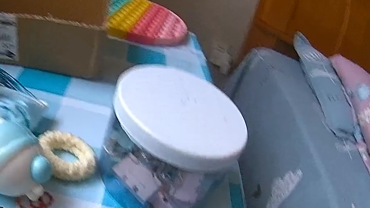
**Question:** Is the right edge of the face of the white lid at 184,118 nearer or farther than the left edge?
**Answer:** farther

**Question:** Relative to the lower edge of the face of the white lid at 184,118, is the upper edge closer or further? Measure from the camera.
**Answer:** further

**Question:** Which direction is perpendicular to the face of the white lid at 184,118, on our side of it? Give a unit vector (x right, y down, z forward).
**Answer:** x=0.35, y=-0.78, z=-0.51

